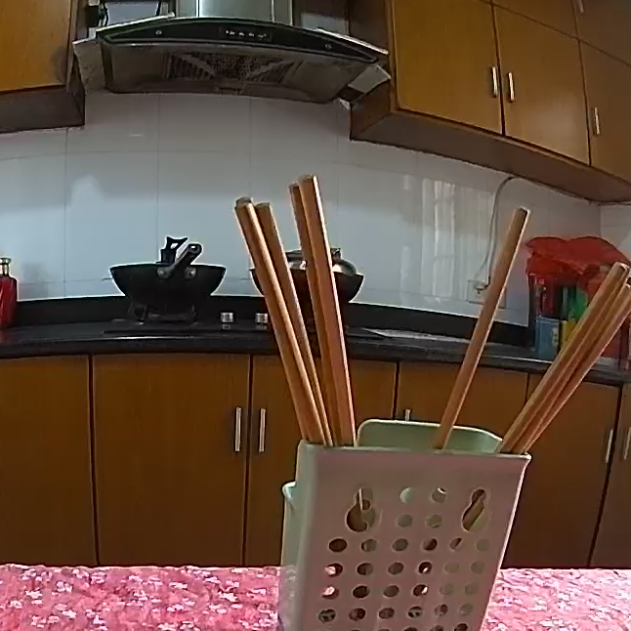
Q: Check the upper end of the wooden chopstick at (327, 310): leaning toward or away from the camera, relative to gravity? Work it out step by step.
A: Ends: upper (300, 176); lower (347, 445)
Axis, lower to upper (right, down, forward): [-0.14, -0.86, -0.49]
Up: [0.07, -1.00, -0.01]
Result: toward
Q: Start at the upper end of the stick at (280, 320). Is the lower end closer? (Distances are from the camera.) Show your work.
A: Ends: lower (314, 445); upper (241, 197)
Axis, upper to lower (right, down, forward): [0.22, 0.90, 0.37]
Result: no
